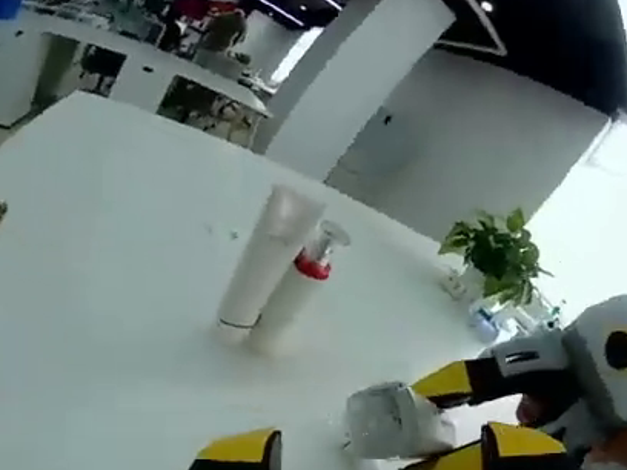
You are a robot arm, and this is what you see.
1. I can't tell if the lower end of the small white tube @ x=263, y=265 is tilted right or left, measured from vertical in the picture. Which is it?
left
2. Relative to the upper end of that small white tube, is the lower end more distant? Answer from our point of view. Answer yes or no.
yes
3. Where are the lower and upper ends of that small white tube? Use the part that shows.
x=225, y=339 and x=304, y=193
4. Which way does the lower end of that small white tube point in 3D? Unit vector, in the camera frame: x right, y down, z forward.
[-0.51, 0.82, 0.28]
